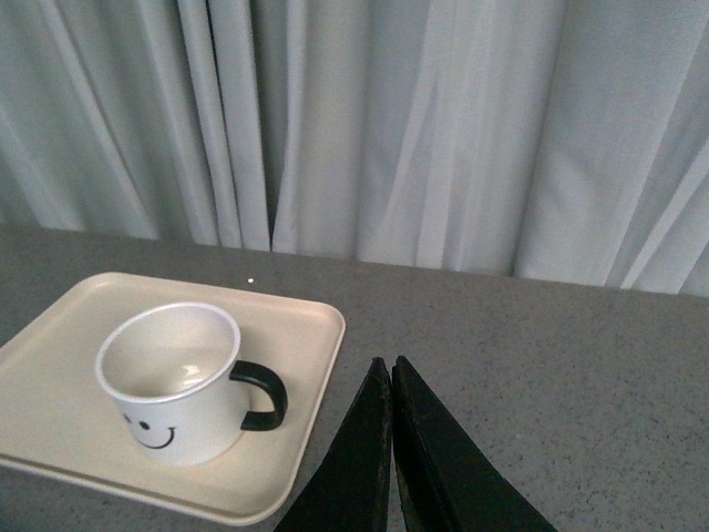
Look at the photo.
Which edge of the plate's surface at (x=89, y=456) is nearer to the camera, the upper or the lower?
The lower edge.
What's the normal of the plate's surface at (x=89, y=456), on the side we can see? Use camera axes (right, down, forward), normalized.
[-0.01, -0.84, -0.54]
